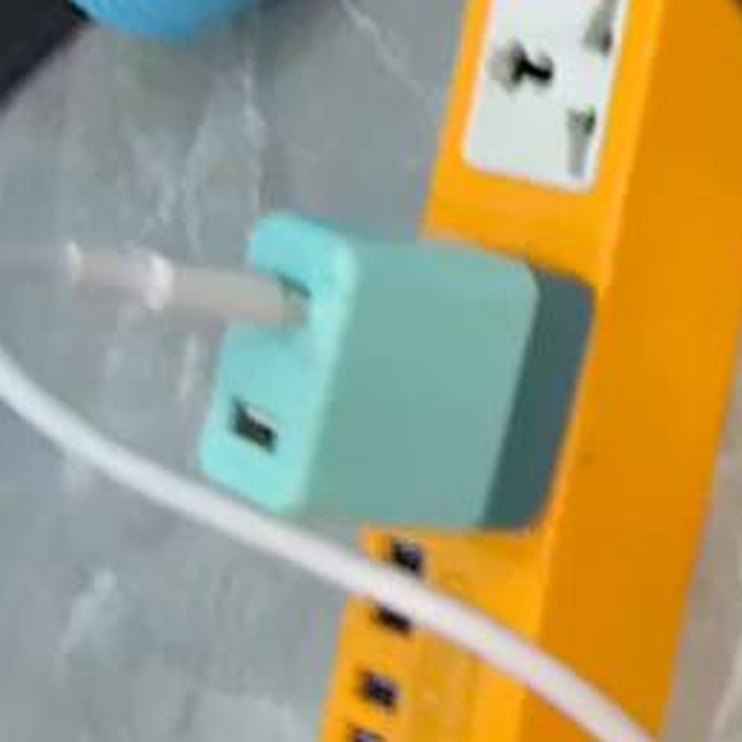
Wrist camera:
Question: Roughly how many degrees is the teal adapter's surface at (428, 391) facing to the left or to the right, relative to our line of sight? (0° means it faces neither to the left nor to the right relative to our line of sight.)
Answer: 34 degrees right

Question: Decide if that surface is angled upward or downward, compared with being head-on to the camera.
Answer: Down

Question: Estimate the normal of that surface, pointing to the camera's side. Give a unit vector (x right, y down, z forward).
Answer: (0.52, 0.23, -0.82)

